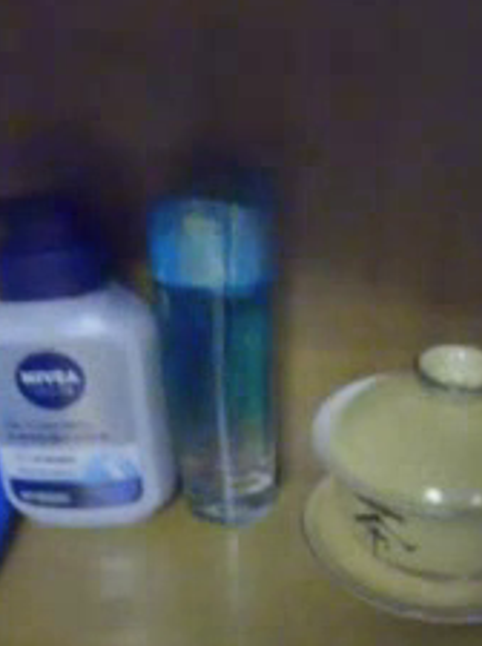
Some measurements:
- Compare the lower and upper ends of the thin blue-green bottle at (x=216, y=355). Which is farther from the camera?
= lower
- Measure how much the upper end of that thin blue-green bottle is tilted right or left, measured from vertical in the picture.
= left by 4°
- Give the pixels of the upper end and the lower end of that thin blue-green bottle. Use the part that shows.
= (x=206, y=188) and (x=230, y=524)
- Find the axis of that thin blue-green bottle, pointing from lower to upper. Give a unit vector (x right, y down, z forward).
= x=-0.05, y=-0.88, z=-0.46
